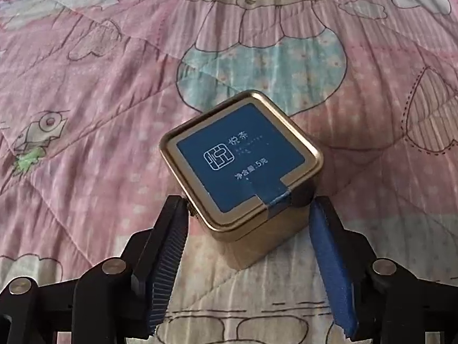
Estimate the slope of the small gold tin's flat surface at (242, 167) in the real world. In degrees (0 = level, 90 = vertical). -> 3°.
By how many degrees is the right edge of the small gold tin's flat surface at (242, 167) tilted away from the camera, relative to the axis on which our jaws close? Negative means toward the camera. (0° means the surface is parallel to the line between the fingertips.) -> -3
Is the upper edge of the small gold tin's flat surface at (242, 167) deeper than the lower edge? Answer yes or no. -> Yes.
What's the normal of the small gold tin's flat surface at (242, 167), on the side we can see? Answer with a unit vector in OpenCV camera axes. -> (-0.10, -0.42, -0.90)
